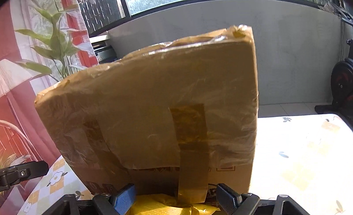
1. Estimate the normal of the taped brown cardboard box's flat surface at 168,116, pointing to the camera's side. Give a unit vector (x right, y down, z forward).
[-0.18, 0.44, -0.88]
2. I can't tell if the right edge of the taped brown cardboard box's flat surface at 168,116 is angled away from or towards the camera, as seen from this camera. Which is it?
Towards.
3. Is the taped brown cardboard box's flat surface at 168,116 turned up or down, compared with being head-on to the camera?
Down.
